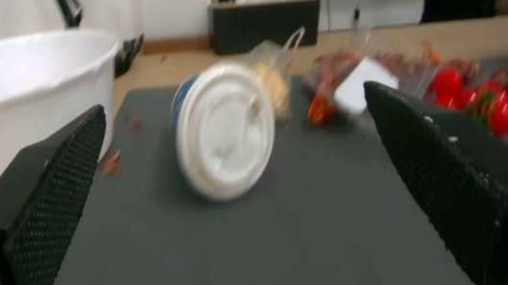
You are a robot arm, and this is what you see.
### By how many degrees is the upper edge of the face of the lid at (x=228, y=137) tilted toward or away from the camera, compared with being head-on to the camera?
Toward by 11°.

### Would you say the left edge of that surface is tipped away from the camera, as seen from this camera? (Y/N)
N

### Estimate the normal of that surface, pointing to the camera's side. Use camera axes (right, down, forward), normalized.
(0.46, 0.19, -0.87)

